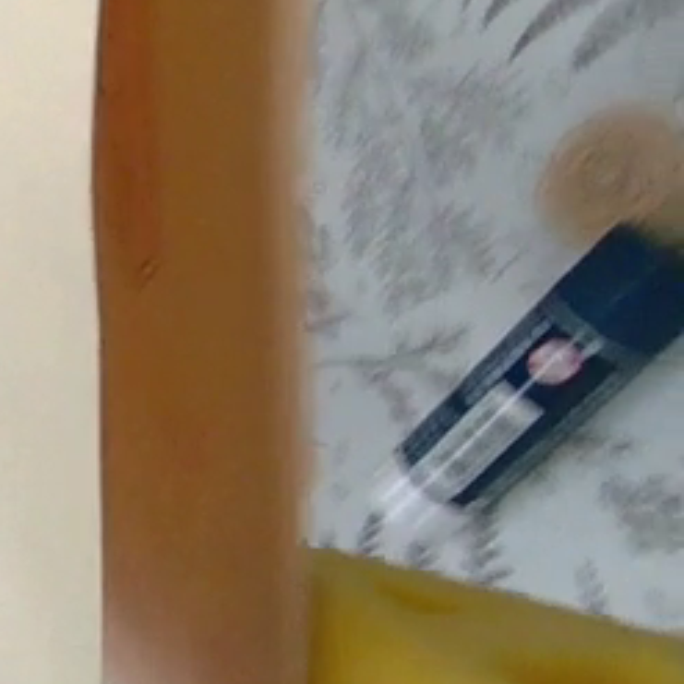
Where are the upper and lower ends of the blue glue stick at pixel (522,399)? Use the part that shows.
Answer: (670,245) and (385,542)
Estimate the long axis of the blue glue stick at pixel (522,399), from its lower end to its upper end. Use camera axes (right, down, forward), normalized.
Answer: x=0.56, y=-0.74, z=-0.38
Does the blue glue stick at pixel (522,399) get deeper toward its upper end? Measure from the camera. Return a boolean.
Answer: false
